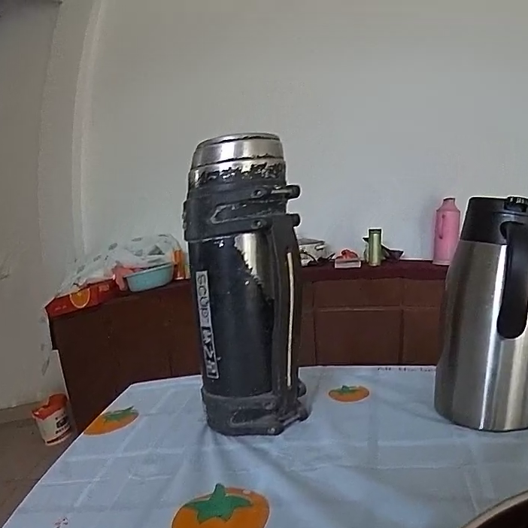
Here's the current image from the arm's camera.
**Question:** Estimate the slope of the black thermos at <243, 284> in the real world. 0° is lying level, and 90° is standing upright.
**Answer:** 88 degrees

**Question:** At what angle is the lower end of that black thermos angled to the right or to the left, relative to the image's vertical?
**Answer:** 4 degrees right

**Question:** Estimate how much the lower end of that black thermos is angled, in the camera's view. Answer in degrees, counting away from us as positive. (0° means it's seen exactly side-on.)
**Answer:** 6

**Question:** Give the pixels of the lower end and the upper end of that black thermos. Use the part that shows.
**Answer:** <260, 438> and <241, 133>

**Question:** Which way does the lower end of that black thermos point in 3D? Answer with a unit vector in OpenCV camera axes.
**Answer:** [0.08, 0.99, 0.06]

